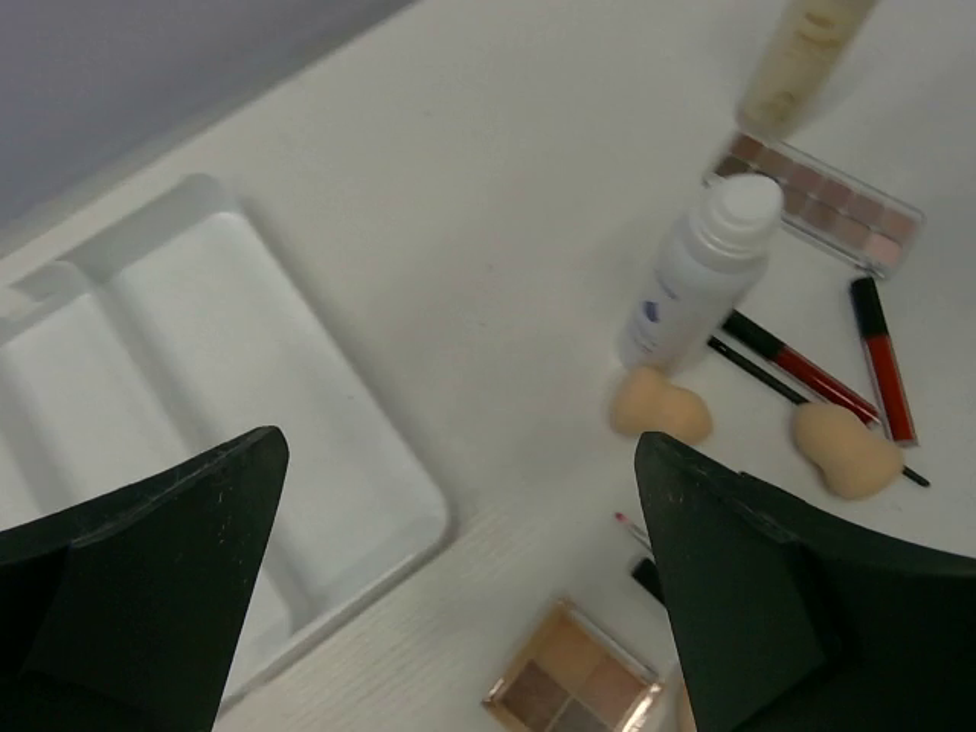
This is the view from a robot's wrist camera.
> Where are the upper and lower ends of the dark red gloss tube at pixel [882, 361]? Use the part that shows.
[859, 279] and [905, 445]
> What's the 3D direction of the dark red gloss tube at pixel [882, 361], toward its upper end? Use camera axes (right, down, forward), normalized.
(-0.06, -0.95, 0.32)
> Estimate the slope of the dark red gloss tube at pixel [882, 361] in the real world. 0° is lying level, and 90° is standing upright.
1°
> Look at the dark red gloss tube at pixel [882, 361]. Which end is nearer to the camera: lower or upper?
lower
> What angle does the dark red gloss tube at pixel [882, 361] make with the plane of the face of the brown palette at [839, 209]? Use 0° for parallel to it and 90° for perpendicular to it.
0°
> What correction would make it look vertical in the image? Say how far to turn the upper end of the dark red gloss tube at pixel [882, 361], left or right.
turn it 15° right
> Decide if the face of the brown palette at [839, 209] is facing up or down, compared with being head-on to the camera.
up
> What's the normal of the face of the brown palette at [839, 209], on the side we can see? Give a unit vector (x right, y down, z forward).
(-0.02, -0.32, -0.95)
